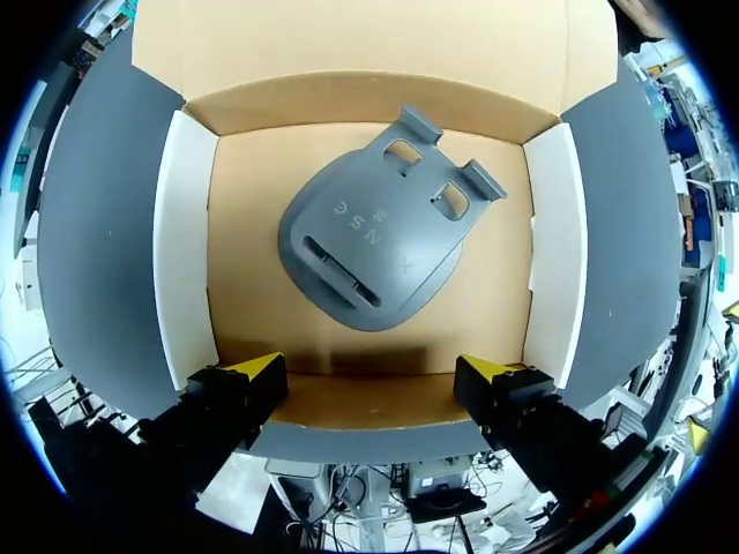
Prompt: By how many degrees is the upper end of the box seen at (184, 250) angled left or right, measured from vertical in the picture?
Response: 0 degrees

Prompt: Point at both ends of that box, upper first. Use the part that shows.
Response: (202, 114) and (203, 385)

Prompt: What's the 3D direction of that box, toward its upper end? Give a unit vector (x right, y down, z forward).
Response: x=0.03, y=-0.99, z=-0.13

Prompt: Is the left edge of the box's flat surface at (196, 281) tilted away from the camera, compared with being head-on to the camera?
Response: No

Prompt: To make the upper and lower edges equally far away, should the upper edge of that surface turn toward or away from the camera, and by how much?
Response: Turn it away from the camera by 6 degrees

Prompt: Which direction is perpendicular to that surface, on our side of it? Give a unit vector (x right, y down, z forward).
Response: x=0.99, y=0.06, z=-0.14

